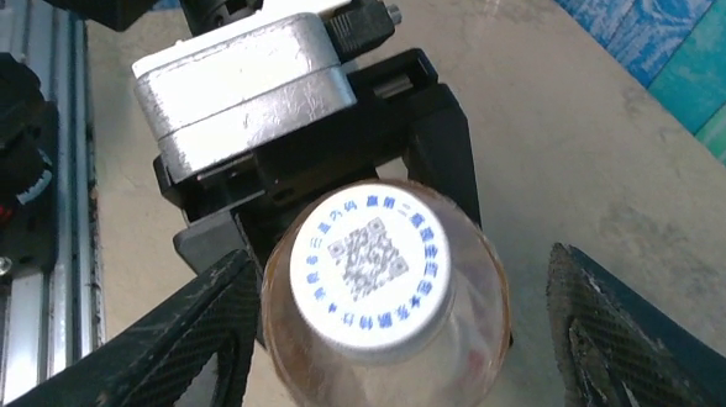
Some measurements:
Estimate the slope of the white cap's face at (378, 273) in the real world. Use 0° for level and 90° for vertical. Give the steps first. Normal (right, down, forward): [-0.09, -0.34, -0.94]
Up: [0.10, -0.53, -0.84]
Result: 16 degrees
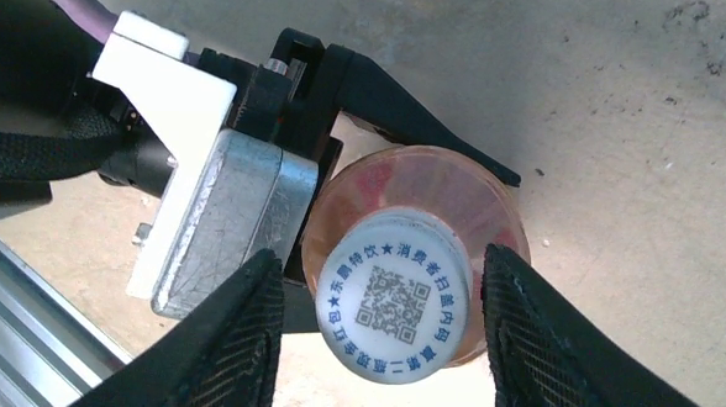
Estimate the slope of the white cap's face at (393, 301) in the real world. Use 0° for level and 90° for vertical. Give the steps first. Normal (right, down, forward): [-0.07, 0.09, -0.99]
Up: [-0.27, 0.11, -0.96]
Result: 12 degrees
